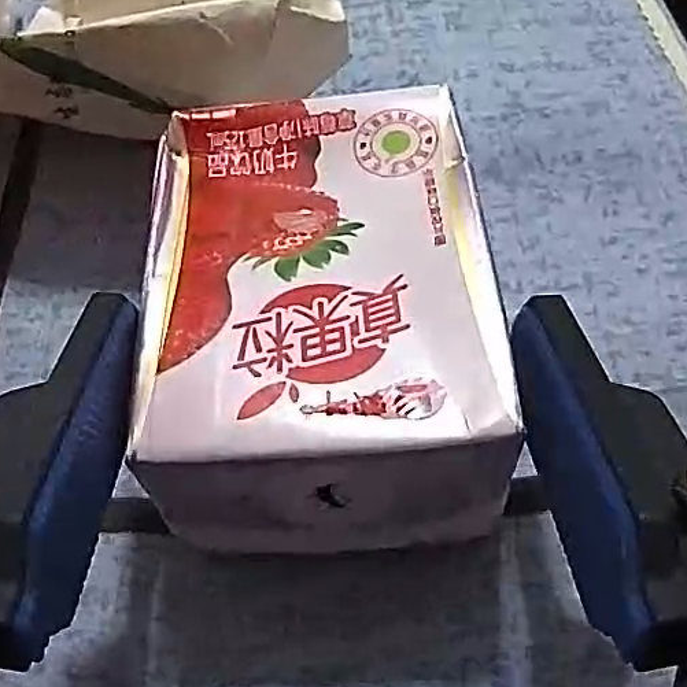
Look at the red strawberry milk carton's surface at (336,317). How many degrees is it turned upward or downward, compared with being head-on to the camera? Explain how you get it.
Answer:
Normal (right, down, forward): (-0.08, -0.58, -0.81)
Result: Up by 37 degrees.
